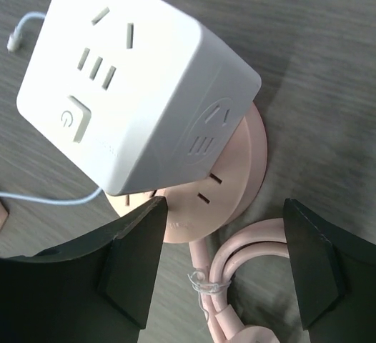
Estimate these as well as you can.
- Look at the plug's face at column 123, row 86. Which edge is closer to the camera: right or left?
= Right
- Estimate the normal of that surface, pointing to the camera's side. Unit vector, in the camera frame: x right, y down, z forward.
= x=-0.46, y=0.10, z=-0.88
